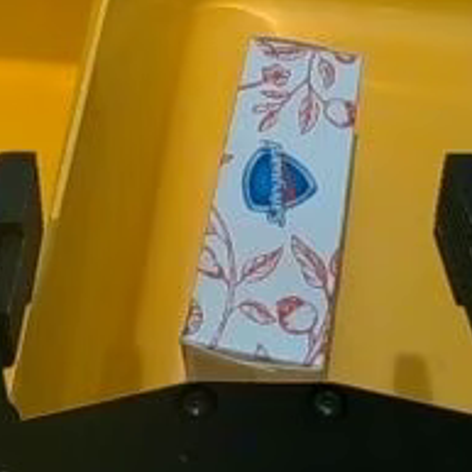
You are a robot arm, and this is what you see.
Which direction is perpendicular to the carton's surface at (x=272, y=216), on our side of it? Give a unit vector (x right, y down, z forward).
[-0.01, -0.44, -0.90]

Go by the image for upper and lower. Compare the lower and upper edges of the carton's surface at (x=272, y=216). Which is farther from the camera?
The upper edge.

